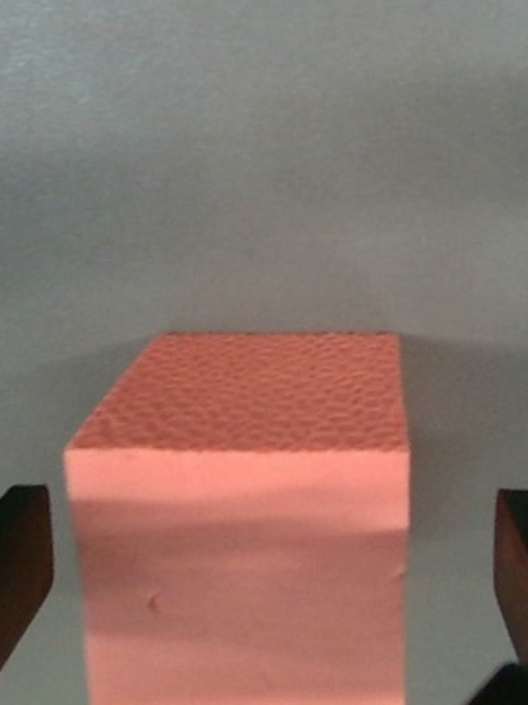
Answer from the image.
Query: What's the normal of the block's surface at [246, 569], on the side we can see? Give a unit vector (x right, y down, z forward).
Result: x=-0.13, y=0.34, z=-0.93
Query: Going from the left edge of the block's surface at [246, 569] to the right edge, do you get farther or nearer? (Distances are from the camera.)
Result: nearer
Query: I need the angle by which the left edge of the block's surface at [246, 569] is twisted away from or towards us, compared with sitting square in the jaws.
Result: away by 3 degrees
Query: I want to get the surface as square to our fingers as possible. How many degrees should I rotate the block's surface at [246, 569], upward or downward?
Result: turn it up by 7 degrees
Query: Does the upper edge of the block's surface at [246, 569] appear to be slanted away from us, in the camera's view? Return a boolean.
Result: false
